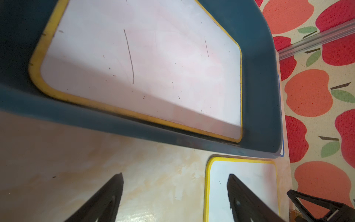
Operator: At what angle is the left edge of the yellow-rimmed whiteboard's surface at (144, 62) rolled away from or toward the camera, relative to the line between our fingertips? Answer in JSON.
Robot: {"direction": "toward", "degrees": 36}
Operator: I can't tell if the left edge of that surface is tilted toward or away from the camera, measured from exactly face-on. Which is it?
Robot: Toward
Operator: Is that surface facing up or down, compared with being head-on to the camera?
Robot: Up
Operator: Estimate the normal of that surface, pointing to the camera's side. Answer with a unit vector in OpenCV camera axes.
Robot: [0.60, -0.12, -0.79]
